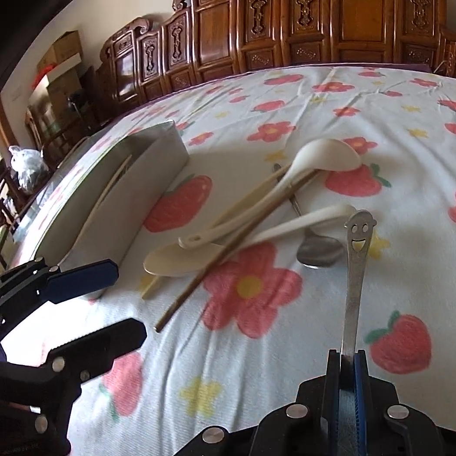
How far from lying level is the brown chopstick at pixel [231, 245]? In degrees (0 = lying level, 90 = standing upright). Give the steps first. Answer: Ends: upper [316, 169]; lower [155, 331]
Axis, lower to upper (right, down, forward): (0.71, -0.65, 0.28)
Up: (-0.36, -0.67, -0.65)
Result: 0 degrees
